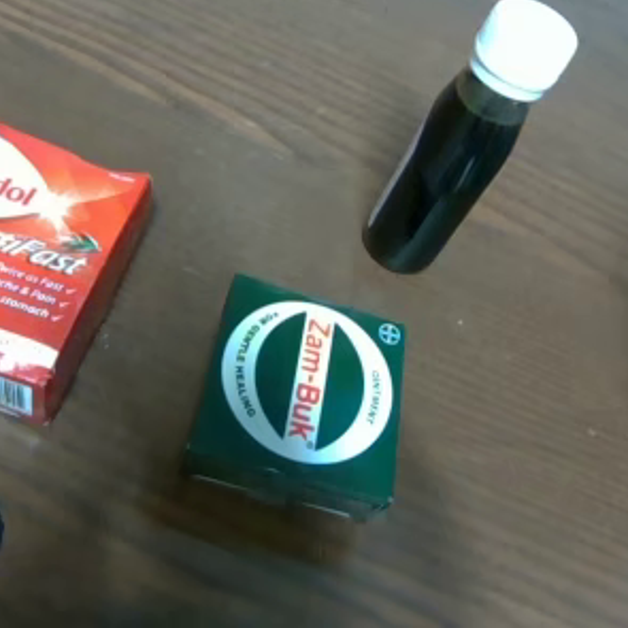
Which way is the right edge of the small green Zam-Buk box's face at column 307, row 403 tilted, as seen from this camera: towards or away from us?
away from us
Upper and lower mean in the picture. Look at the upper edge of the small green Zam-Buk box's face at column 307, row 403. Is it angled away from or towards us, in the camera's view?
away from us
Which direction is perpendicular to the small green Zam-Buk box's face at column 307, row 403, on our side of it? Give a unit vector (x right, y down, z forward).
x=0.29, y=-0.49, z=-0.82
